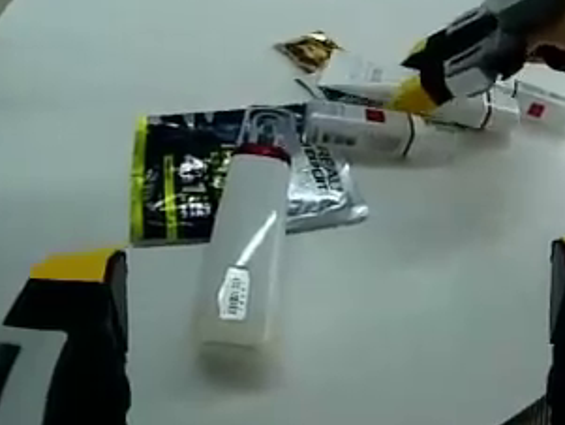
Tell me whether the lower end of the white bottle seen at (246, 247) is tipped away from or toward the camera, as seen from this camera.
Toward.
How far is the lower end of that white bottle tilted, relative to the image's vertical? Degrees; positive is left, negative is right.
9
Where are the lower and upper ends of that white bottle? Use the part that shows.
(231, 349) and (264, 144)
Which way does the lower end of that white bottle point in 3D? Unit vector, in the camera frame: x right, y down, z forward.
x=-0.10, y=0.81, z=-0.57
